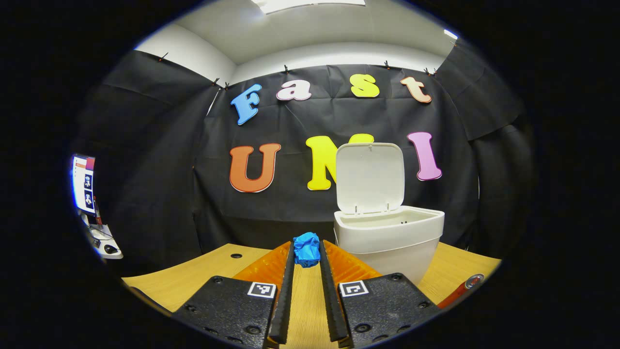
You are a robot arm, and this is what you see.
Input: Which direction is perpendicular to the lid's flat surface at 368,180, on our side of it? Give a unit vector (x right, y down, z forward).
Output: (-0.12, -0.05, -0.99)
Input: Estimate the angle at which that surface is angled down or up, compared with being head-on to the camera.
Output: Up by 1°.
